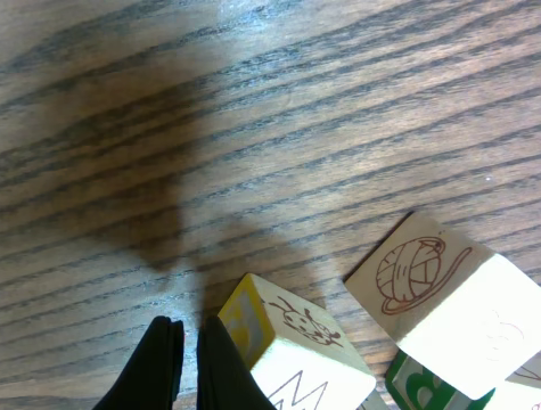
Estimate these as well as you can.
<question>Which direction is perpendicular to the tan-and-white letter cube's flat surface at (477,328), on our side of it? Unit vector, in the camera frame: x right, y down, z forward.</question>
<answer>(0.23, 0.30, -0.93)</answer>
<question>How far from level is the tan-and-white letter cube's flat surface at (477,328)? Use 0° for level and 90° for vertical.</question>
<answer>2 degrees.</answer>
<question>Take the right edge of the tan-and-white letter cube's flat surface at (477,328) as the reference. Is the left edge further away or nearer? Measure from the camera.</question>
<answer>Nearer.</answer>
